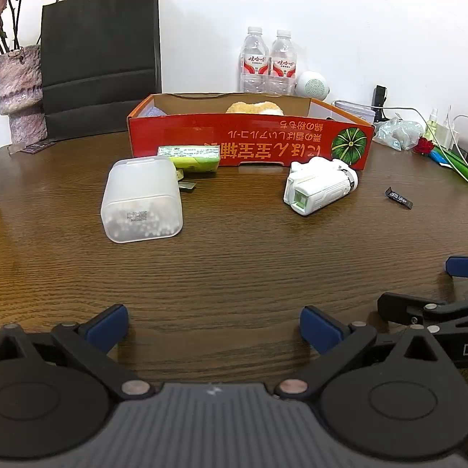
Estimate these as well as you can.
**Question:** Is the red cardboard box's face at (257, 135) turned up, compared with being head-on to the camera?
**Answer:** No

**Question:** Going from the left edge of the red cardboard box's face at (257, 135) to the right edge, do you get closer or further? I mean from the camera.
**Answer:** Further

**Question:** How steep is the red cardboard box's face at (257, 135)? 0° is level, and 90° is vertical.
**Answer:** 87 degrees

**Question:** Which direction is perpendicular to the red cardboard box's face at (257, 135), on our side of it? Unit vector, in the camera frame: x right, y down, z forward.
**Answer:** [0.16, 0.64, -0.75]

